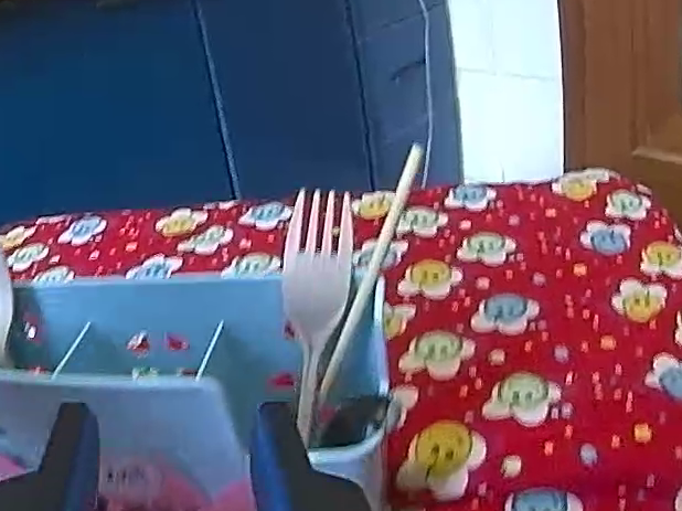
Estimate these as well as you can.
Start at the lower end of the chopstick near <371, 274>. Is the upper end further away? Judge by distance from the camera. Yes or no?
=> no
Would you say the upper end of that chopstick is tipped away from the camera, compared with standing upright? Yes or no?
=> yes
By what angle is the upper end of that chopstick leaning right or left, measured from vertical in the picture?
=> right by 22 deg
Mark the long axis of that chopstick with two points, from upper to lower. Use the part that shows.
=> <419, 144> and <317, 403>
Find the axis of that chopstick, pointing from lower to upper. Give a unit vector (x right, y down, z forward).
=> (0.33, -0.87, -0.36)
